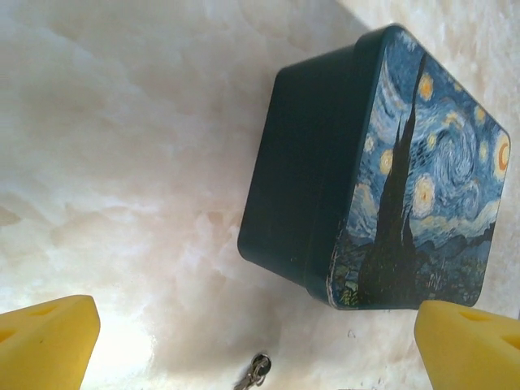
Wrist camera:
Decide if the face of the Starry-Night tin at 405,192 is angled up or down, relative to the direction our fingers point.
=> up
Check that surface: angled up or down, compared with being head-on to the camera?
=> down
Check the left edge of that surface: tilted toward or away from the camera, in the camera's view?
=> toward
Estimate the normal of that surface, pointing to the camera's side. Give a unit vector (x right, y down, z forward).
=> x=0.59, y=0.10, z=-0.80
